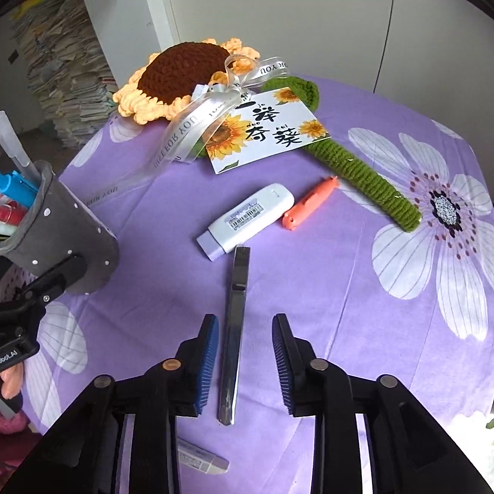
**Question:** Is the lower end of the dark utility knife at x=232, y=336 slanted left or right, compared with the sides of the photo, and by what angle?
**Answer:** left by 6 degrees

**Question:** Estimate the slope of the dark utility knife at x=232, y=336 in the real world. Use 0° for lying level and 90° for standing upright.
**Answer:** 2 degrees

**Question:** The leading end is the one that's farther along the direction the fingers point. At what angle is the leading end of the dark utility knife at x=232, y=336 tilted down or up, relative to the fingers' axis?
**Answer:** up by 55 degrees

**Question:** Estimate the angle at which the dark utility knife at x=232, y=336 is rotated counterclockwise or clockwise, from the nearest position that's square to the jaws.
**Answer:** clockwise by 6 degrees

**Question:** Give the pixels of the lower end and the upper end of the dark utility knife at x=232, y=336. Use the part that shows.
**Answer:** x=224, y=425 and x=241, y=245

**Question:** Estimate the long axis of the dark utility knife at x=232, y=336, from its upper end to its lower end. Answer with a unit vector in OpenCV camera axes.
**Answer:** x=-0.09, y=0.92, z=-0.39

